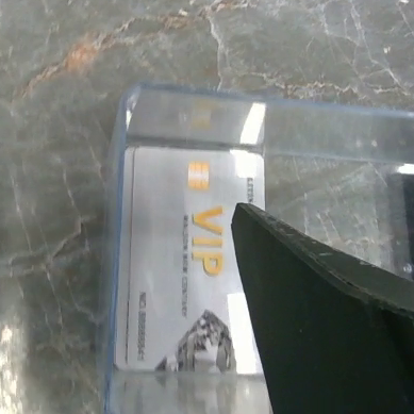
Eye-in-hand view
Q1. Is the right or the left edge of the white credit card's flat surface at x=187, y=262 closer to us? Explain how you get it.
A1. Normal (right, down, forward): x=0.27, y=-0.12, z=-0.96
Result: Left

